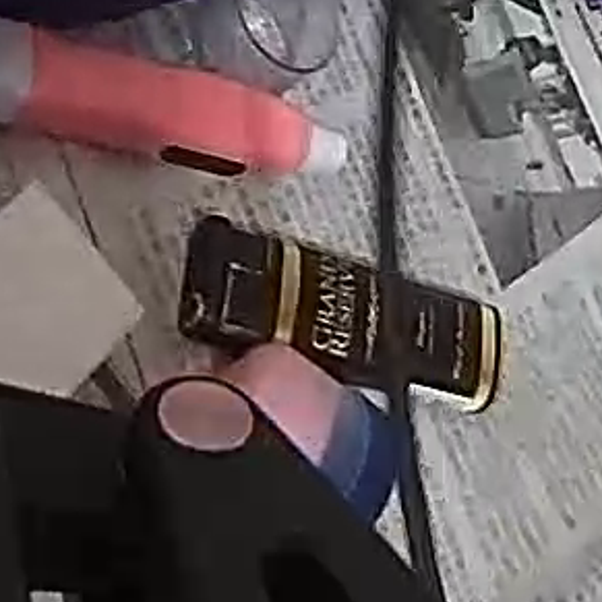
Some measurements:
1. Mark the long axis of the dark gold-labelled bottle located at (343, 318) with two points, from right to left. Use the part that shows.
(508, 365) and (176, 266)
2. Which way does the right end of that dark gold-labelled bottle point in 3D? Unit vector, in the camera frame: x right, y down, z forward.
(0.78, 0.27, 0.56)
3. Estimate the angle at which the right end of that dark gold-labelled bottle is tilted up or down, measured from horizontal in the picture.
17° down
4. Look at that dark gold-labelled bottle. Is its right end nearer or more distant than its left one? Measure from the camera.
More distant
